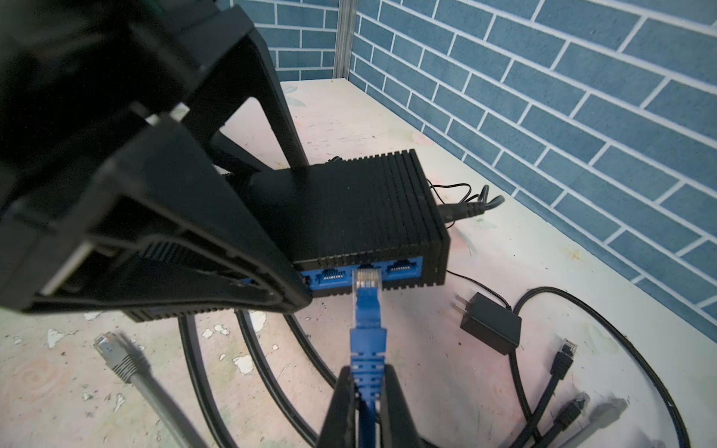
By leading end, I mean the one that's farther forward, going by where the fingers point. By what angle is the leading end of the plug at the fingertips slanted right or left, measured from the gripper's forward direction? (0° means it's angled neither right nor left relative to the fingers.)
1° right
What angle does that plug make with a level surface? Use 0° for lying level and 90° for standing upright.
12°
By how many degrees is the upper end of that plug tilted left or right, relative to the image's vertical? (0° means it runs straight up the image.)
0°
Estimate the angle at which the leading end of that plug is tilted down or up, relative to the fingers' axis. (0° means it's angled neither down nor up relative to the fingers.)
32° up
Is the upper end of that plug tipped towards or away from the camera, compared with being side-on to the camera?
away
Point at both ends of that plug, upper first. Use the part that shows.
(367, 268) and (368, 447)
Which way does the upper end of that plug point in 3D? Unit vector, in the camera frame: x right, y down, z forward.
(0.02, -0.84, 0.55)
